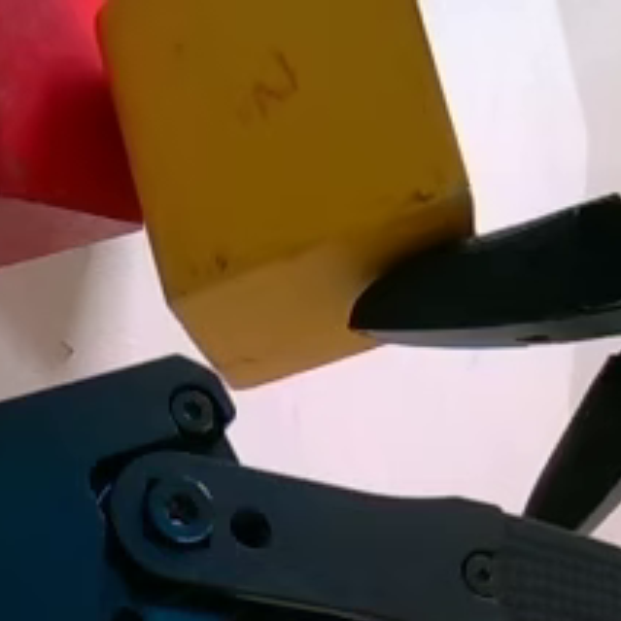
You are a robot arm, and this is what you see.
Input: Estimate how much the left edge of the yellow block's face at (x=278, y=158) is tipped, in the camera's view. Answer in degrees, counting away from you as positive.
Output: 5
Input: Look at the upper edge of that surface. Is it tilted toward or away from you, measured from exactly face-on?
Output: Away
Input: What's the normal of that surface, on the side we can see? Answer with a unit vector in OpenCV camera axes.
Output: (-0.06, -0.07, -1.00)
